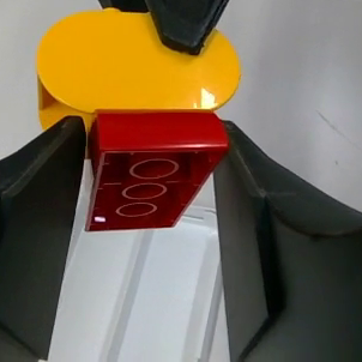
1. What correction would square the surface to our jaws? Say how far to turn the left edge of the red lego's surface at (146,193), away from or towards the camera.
Turn it 5° away from the camera.
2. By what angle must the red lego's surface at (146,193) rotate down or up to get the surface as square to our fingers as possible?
Turn it 2° up.
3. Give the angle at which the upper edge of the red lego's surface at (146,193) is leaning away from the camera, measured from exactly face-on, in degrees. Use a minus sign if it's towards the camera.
-66
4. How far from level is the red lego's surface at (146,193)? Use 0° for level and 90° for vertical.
87°.
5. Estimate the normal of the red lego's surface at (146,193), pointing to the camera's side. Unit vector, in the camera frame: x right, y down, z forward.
[0.09, 0.90, -0.43]
